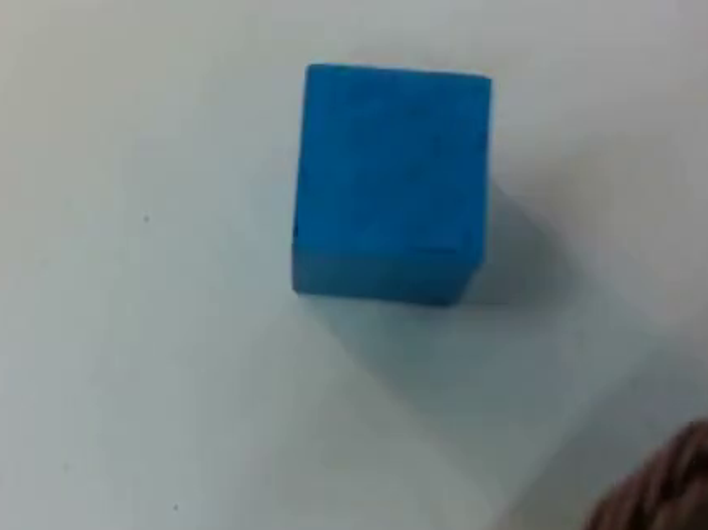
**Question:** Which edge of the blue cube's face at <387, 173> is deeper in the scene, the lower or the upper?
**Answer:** the upper edge

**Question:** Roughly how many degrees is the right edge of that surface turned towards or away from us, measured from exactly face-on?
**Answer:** 4 deg away from us

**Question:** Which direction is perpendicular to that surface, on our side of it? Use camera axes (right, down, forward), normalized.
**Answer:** [0.03, -0.27, -0.96]

